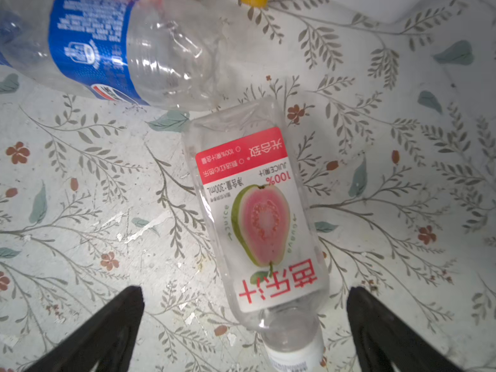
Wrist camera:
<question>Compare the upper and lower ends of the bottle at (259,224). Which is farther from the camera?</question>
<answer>The lower end</answer>
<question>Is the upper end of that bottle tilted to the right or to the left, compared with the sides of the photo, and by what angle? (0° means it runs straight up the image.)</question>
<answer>To the left by 18°</answer>
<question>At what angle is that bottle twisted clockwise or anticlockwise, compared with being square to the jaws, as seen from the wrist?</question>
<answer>Anticlockwise by 21°</answer>
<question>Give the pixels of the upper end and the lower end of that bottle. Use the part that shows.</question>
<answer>(222,109) and (306,371)</answer>
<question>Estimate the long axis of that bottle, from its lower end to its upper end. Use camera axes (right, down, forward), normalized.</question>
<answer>x=-0.33, y=-0.94, z=-0.09</answer>
